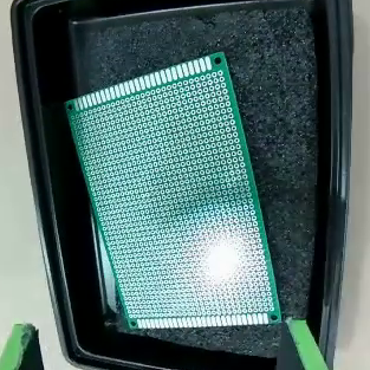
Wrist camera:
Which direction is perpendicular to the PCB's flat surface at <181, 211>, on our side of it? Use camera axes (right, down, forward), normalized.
x=-0.31, y=0.23, z=-0.92
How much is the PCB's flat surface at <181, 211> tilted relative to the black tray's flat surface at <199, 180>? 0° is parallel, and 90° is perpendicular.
2 deg
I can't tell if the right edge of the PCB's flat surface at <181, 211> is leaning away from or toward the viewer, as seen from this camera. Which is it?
Toward the viewer
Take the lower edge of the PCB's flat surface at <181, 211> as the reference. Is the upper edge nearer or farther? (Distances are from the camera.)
Nearer
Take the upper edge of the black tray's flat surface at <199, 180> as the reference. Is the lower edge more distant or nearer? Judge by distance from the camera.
More distant
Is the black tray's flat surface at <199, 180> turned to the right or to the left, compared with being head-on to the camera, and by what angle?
15 deg to the left
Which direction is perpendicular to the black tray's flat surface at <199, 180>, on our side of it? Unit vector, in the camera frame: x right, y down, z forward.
x=-0.29, y=0.22, z=-0.93
